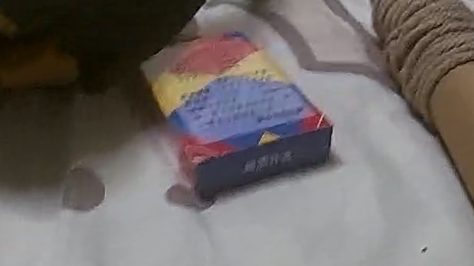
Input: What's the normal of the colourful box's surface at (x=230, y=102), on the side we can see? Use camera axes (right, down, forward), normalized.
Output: x=0.03, y=-0.78, z=-0.63
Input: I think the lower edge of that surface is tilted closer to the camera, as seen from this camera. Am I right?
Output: yes
